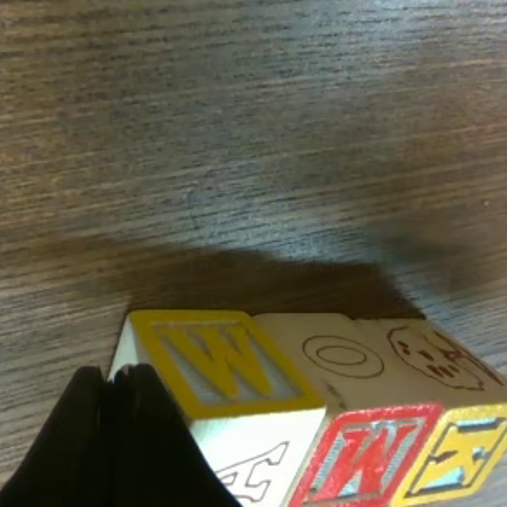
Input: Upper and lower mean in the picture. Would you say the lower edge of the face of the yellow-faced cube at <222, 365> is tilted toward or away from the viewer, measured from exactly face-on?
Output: toward the viewer
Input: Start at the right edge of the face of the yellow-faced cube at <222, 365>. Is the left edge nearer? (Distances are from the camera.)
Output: yes
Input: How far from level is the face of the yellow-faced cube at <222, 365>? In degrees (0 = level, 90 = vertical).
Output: 90 degrees
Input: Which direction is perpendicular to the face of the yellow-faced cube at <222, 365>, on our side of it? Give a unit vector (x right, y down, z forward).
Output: [0.29, -0.87, -0.41]
